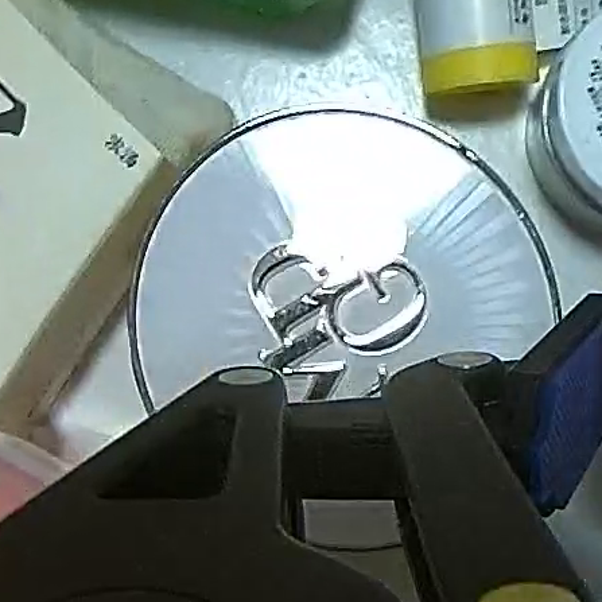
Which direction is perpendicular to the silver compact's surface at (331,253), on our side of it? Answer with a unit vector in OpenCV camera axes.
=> [-0.05, -0.05, -1.00]
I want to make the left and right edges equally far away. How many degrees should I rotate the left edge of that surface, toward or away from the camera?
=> turn it toward the camera by 1°
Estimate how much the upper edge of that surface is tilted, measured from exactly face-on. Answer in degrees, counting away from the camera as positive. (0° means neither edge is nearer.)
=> 5
